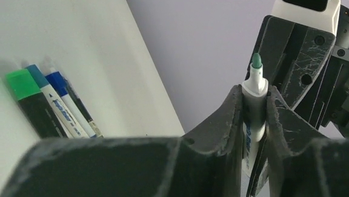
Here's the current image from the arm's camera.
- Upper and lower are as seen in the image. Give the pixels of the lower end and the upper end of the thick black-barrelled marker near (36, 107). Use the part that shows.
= (55, 142) and (15, 70)
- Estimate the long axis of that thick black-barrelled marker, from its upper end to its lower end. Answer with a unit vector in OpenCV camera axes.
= (0.44, 0.89, 0.11)
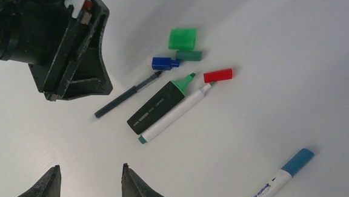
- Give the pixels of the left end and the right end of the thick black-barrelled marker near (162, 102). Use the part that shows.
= (131, 128) and (194, 73)
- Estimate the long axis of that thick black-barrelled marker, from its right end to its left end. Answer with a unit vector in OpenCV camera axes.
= (-0.75, 0.66, -0.10)
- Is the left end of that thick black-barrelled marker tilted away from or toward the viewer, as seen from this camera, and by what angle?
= 4° toward
